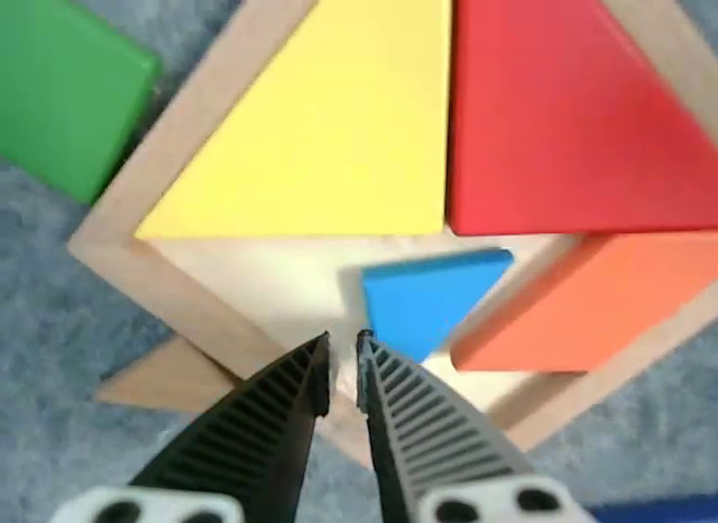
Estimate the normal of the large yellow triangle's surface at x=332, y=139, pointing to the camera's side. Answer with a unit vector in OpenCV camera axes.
[-0.07, 0.41, -0.91]

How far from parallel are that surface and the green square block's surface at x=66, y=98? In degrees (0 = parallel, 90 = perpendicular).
2°

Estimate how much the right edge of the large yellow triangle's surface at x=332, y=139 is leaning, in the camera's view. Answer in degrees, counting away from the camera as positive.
-7

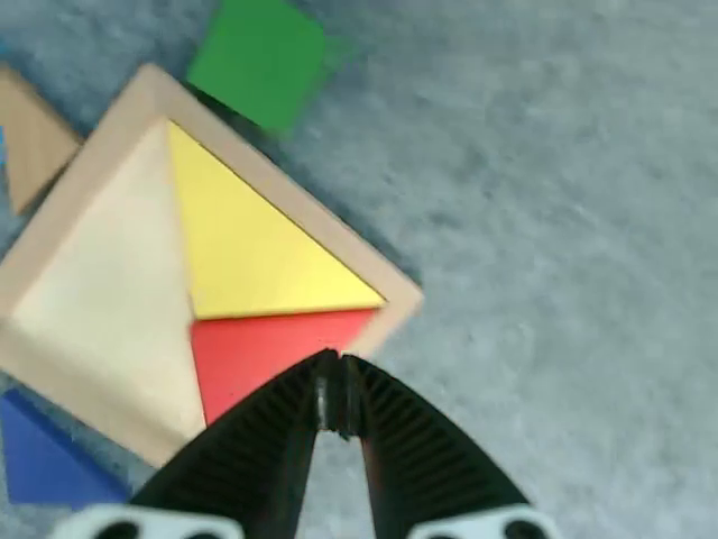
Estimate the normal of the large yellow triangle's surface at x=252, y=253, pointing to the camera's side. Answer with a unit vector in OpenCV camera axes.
[0.03, 0.27, -0.96]

